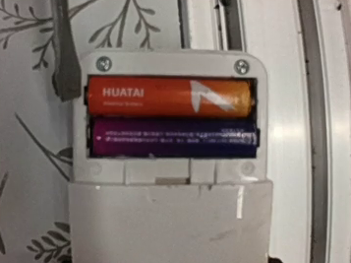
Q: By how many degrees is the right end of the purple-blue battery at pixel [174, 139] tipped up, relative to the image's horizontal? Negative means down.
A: 0
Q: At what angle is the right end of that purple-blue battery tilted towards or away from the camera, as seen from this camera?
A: Away by 6 deg
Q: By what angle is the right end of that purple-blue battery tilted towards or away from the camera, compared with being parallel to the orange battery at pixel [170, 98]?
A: Towards by 1 deg
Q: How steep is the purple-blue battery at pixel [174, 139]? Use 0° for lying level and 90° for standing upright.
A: 2 deg
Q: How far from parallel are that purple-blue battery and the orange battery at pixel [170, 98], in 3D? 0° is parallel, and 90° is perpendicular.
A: 2 deg
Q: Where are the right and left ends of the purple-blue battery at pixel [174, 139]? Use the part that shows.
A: [258, 138] and [91, 138]
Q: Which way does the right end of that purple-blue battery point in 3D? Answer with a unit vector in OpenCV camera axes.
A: x=1.00, y=0.00, z=0.09
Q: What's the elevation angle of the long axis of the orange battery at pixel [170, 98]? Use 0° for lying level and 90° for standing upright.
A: 0 deg
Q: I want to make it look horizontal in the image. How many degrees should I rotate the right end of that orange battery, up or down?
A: Turn it up by 1 deg
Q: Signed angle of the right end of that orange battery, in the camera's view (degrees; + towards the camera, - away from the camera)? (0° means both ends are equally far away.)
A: -6
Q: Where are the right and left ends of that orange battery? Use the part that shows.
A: [253, 100] and [87, 96]
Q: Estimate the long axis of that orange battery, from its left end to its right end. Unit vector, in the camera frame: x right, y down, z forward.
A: x=0.99, y=0.02, z=0.12
